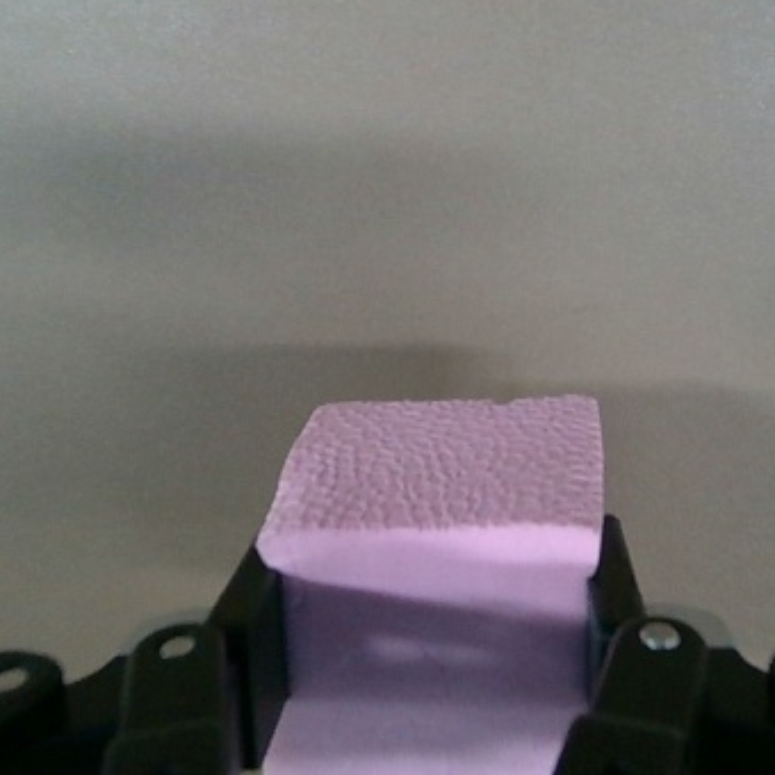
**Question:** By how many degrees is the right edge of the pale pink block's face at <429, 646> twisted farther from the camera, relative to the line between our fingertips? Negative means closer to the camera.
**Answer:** -3

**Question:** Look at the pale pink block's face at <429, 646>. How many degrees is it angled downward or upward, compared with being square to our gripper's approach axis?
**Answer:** 1° downward

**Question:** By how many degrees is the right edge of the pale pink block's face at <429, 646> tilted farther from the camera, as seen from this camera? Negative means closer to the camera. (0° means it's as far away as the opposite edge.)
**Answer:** -7

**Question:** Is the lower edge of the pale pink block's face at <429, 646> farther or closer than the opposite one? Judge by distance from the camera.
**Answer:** farther

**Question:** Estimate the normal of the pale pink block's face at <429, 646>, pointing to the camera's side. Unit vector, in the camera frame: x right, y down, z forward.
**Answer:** x=-0.16, y=0.31, z=-0.94

